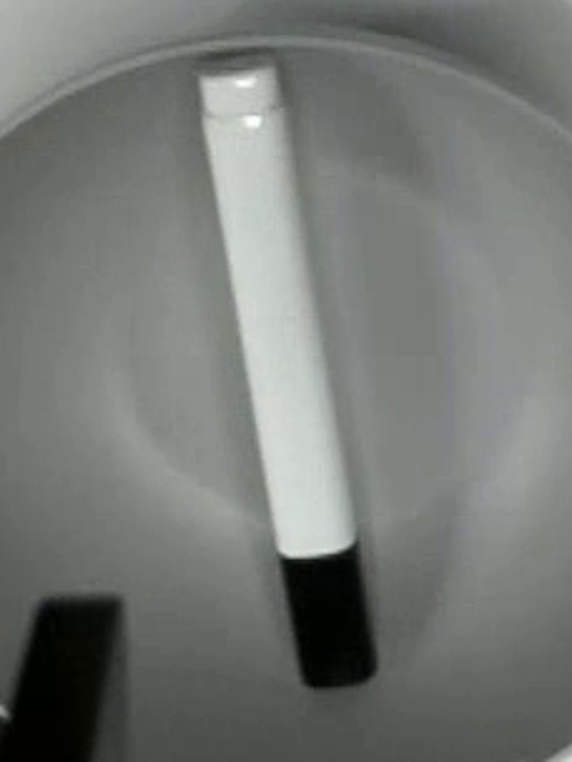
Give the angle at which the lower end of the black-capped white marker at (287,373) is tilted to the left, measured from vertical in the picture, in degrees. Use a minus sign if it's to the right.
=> -10
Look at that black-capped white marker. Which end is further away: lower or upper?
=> lower
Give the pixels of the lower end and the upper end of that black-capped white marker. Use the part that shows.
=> (341,685) and (231,56)
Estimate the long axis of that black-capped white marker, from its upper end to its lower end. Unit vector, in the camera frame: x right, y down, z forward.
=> x=0.16, y=0.90, z=0.41
